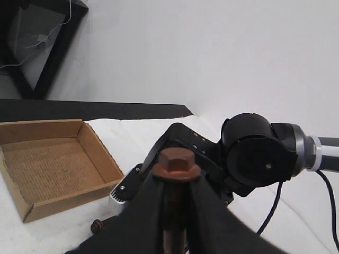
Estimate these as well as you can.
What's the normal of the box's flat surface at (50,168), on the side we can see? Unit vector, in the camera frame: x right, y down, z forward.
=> [0.52, -0.73, -0.45]
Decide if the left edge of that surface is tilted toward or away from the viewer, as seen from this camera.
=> toward the viewer
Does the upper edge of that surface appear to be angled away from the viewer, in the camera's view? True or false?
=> true
